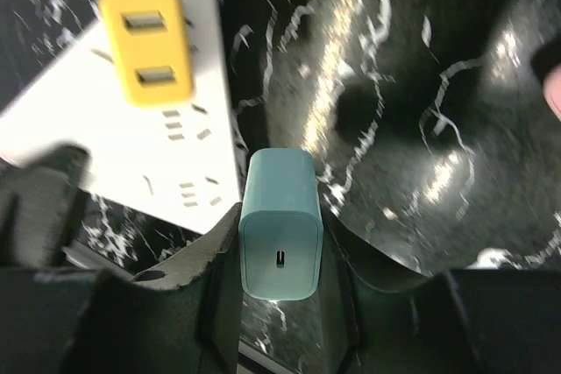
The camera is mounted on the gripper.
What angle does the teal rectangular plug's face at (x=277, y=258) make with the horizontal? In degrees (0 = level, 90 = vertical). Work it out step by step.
Normal (right, down, forward): x=0.00, y=0.42, z=-0.91
Up: x=-0.44, y=0.48, z=-0.76
Result: 27°

